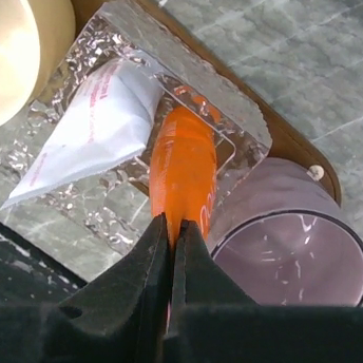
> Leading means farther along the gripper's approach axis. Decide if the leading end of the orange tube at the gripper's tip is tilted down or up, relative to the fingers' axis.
down
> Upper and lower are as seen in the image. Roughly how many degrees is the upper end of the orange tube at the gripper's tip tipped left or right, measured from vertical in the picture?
0°
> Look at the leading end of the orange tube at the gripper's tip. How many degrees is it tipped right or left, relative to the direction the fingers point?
1° left
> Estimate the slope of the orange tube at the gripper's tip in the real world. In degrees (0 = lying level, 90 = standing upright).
82°
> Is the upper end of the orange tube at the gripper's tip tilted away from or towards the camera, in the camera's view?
away
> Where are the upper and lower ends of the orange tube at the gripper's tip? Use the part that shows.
(183, 107) and (184, 247)
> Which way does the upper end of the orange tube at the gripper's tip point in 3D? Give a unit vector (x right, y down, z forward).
(0.00, -0.54, 0.84)
